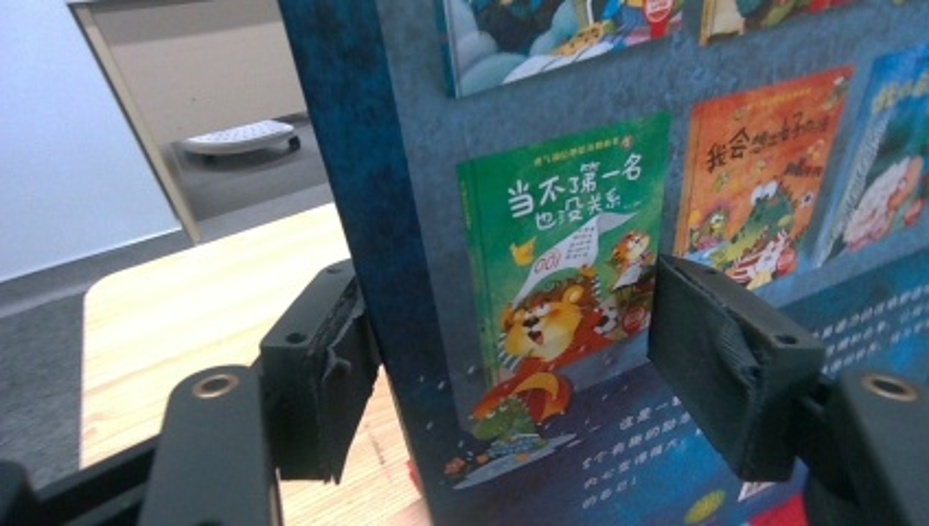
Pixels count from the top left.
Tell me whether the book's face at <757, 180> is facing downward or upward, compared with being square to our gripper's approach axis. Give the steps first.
Normal (right, down, forward): x=0.36, y=0.42, z=-0.83
Fingers: x=0.00, y=-0.30, z=0.95
Result: Down
